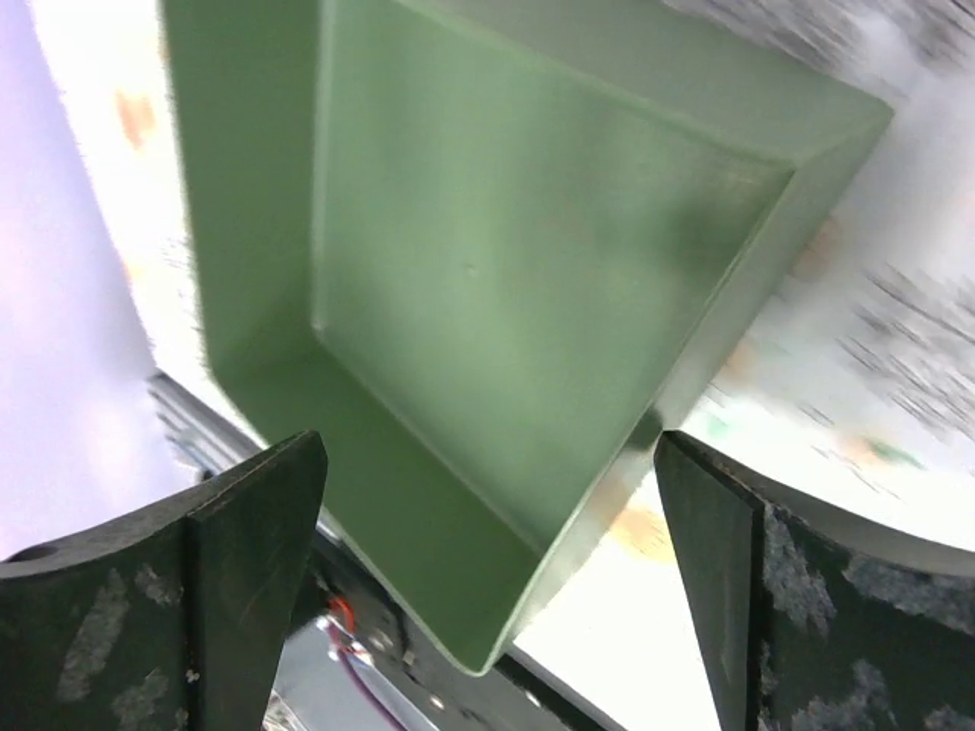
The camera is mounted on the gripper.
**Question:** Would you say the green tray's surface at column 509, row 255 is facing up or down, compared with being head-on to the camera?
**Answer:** down

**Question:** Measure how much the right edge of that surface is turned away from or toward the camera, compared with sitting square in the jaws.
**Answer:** 43 degrees toward

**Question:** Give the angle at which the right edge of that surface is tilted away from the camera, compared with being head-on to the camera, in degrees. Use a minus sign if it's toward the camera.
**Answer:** -42

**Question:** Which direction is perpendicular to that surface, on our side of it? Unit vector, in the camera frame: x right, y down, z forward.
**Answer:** x=-0.68, y=0.35, z=-0.64

